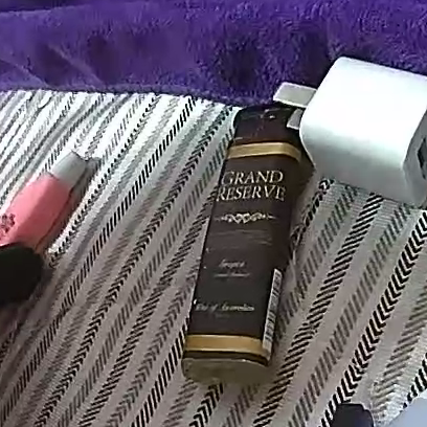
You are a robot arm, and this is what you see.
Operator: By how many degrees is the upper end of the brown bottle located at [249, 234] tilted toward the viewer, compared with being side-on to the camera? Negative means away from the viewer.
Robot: -29
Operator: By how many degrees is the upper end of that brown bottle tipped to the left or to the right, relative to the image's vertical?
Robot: To the right by 12°
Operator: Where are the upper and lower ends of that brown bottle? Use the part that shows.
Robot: [286, 83] and [220, 386]
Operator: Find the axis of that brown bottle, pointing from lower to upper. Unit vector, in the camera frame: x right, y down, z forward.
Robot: (0.22, -0.85, 0.48)
